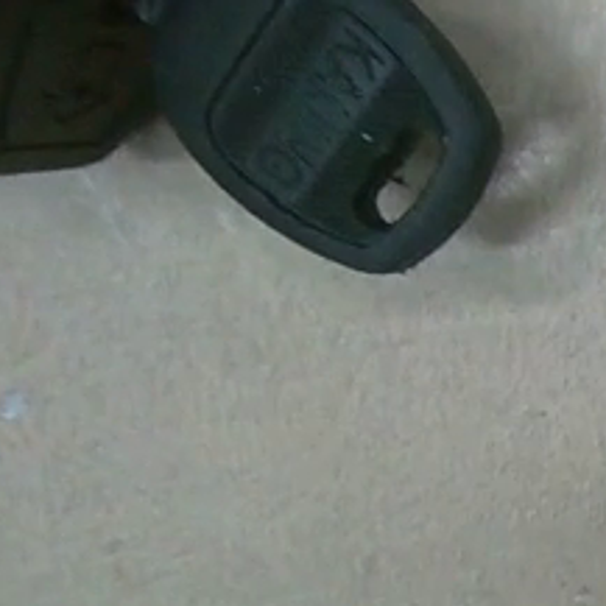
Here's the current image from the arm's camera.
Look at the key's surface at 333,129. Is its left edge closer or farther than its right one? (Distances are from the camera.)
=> Farther
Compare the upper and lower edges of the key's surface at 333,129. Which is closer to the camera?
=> Upper
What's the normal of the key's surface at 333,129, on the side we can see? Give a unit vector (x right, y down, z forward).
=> x=-0.47, y=0.24, z=-0.85
